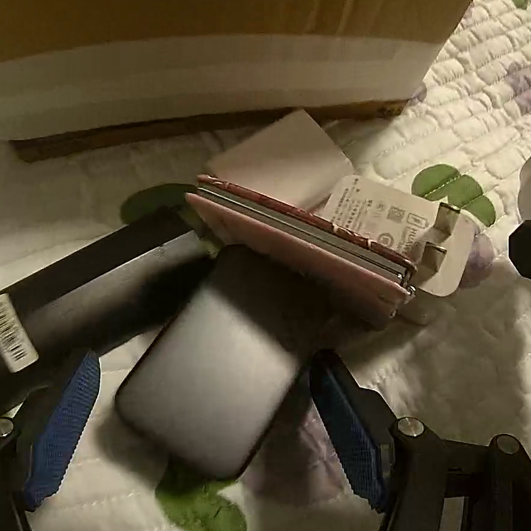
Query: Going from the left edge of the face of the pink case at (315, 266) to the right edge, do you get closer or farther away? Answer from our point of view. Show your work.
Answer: Normal (right, down, forward): (-0.47, 0.85, -0.24)
Result: closer
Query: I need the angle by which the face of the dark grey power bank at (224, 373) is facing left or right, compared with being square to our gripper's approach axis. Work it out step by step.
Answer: Normal (right, down, forward): (0.20, -0.38, -0.90)
Fingers: (-0.17, -0.28, 0.94)
Result: 2 deg right
